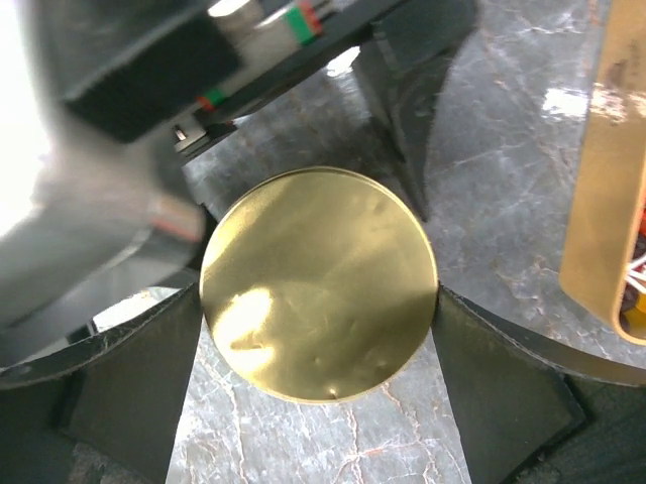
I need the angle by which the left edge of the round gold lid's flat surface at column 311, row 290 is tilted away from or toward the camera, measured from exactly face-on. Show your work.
Normal (right, down, forward): (-0.04, 0.13, -0.99)
Result: away by 4°
